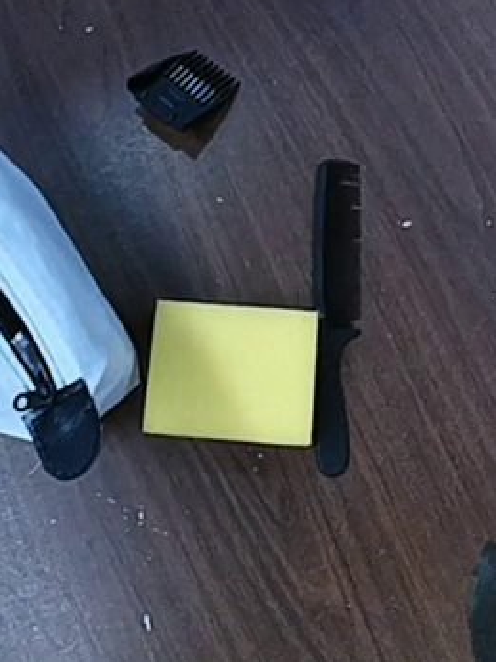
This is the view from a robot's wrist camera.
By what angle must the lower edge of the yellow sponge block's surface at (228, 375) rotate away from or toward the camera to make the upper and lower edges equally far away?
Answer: Turn it away from the camera by 7 degrees.
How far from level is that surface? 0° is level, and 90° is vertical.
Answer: 0 degrees.
